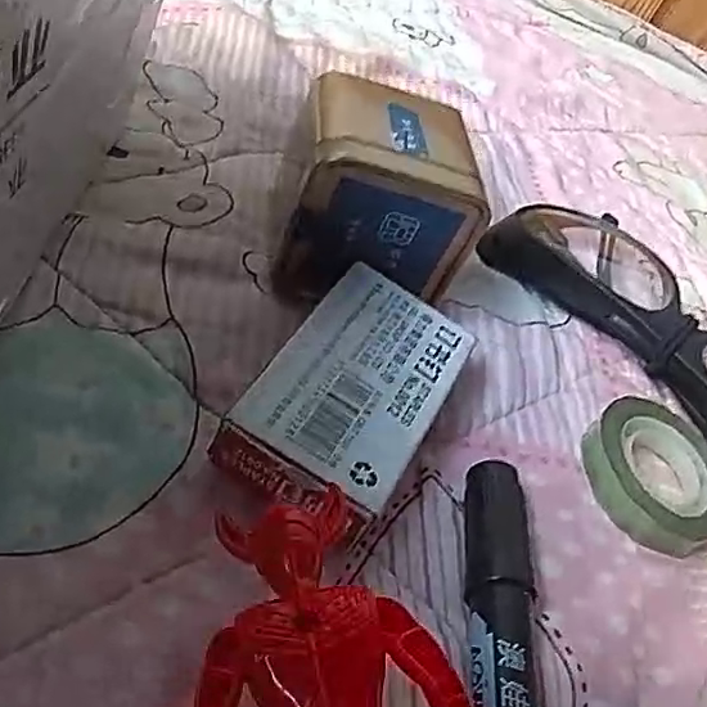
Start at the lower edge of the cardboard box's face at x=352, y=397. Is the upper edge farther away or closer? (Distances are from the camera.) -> Farther away
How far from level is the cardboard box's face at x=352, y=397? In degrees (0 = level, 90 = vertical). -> 3 degrees
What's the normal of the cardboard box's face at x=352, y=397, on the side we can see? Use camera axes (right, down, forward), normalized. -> x=0.37, y=-0.63, z=-0.68
